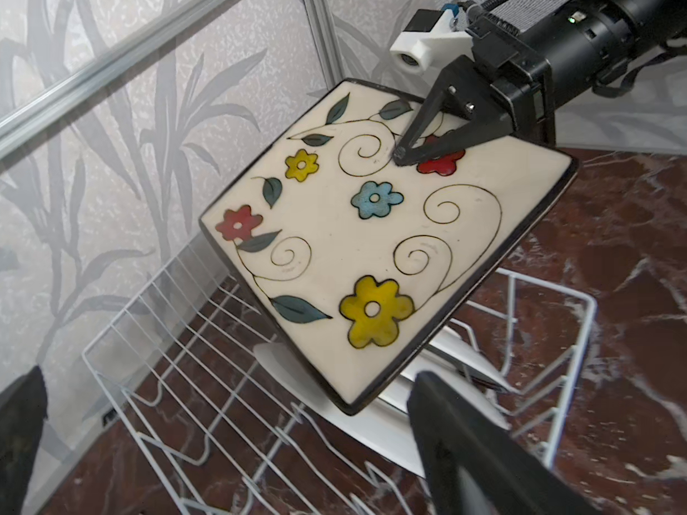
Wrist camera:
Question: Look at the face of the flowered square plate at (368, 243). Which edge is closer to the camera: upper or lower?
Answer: lower

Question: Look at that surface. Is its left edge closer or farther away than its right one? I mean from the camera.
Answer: farther away

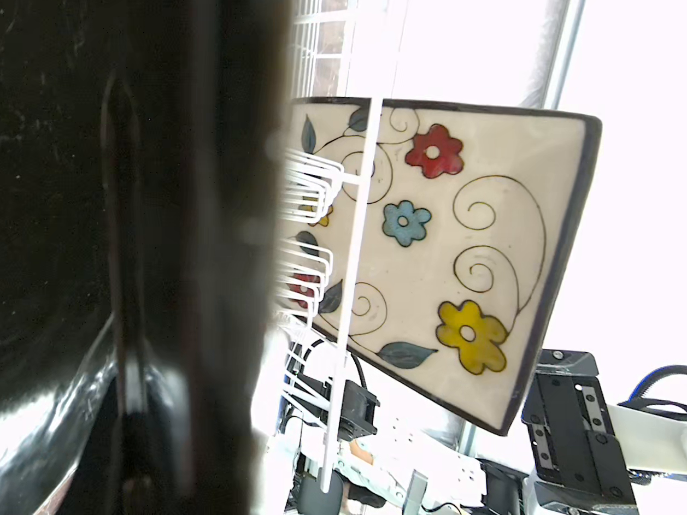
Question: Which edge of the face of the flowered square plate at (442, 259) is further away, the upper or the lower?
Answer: lower

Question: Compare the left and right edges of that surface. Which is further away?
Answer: left

